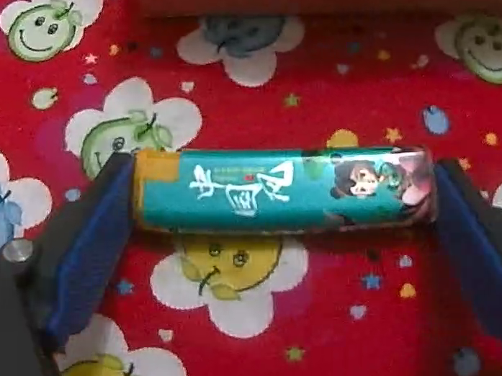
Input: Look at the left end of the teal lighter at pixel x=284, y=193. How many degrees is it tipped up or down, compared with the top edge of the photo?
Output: down by 2°
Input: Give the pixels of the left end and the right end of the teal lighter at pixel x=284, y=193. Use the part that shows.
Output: x=133, y=191 and x=434, y=182
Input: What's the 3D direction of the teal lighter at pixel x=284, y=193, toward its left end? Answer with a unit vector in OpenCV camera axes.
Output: (-1.00, 0.02, 0.05)
